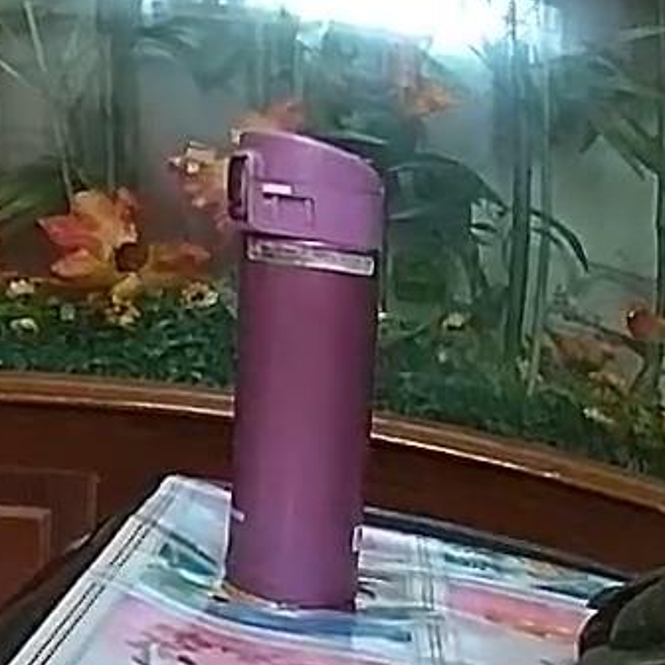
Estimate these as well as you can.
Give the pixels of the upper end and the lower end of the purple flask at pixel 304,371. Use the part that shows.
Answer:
307,133 and 287,612
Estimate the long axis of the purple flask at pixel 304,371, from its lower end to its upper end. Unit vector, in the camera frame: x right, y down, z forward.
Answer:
[0.10, -0.99, -0.07]
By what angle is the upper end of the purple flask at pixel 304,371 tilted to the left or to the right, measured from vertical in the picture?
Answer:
to the right by 2 deg
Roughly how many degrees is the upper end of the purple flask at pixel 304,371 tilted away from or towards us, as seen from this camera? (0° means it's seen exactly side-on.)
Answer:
towards us by 6 deg
